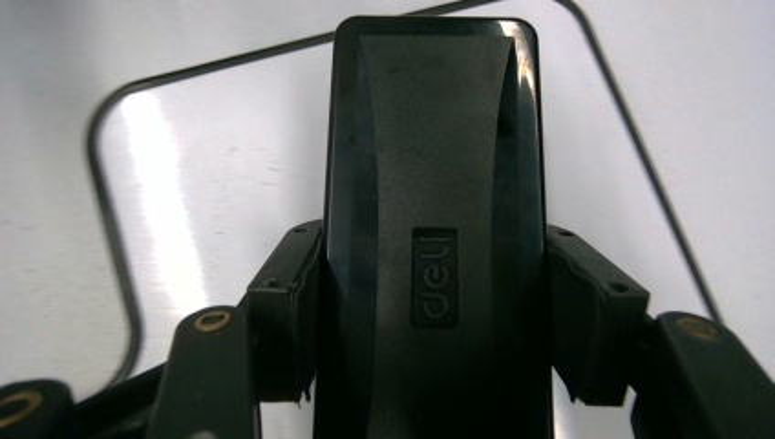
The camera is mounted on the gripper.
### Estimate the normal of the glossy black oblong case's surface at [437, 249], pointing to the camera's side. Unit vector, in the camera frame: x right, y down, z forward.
x=-0.04, y=-0.17, z=-0.98

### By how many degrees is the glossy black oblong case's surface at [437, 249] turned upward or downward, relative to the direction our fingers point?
up by 28 deg

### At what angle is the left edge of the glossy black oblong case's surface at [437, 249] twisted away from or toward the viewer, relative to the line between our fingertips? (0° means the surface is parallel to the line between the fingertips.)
away by 3 deg

